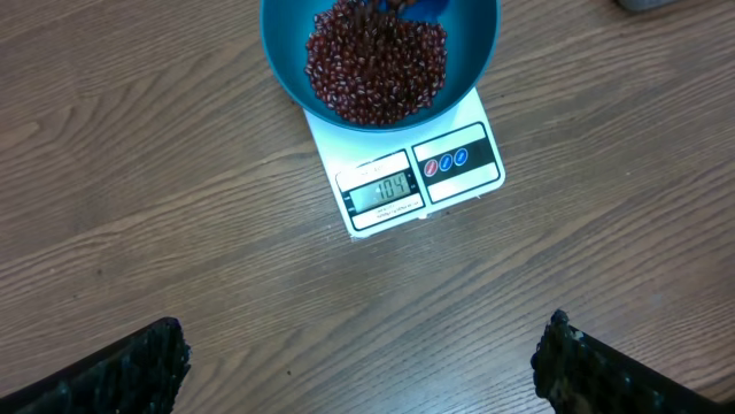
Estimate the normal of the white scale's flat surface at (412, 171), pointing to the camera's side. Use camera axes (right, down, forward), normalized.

(0.01, 0.06, -1.00)

